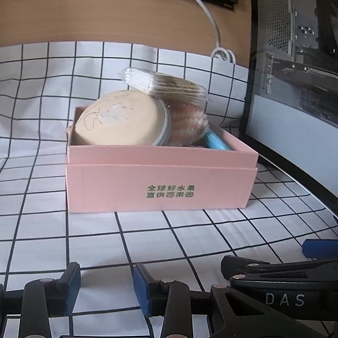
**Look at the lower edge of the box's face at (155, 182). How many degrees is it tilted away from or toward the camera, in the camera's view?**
27 degrees away

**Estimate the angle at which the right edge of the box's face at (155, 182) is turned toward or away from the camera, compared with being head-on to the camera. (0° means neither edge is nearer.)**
15 degrees away

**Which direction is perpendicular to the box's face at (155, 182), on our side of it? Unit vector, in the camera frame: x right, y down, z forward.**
x=0.29, y=0.40, z=-0.87

